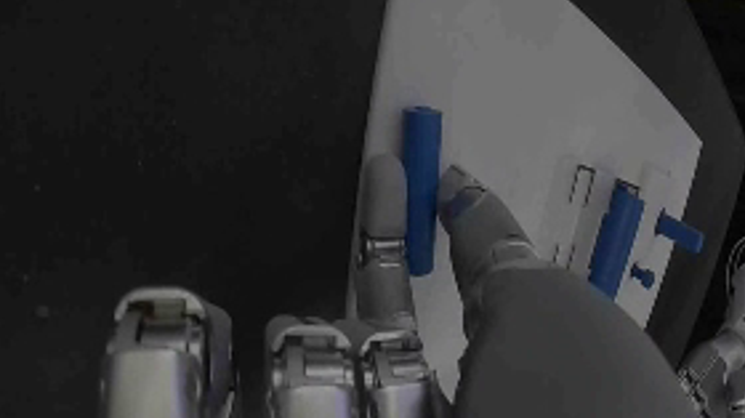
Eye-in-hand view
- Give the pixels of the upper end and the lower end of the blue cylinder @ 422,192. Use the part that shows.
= 423,107 and 421,275
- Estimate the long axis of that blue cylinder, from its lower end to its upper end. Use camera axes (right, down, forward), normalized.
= [-0.04, -0.96, -0.26]
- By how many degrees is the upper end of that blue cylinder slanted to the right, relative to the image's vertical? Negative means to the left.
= 1
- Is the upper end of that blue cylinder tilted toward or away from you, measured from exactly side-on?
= toward me
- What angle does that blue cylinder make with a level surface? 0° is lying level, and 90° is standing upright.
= 3°
